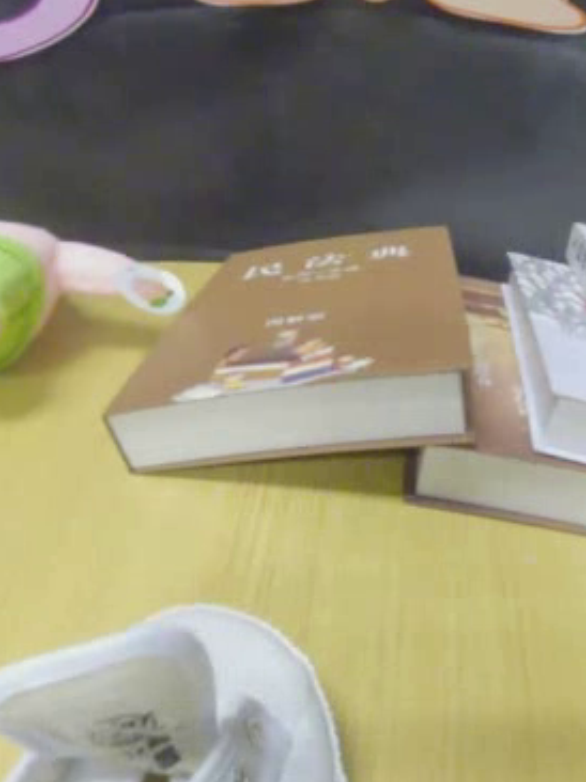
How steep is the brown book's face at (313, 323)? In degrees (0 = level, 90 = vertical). 17 deg
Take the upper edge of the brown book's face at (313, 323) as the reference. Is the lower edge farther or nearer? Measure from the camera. nearer
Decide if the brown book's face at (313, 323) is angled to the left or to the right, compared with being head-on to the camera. left
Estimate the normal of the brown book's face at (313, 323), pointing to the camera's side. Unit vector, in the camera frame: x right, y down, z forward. (-0.25, -0.85, -0.46)
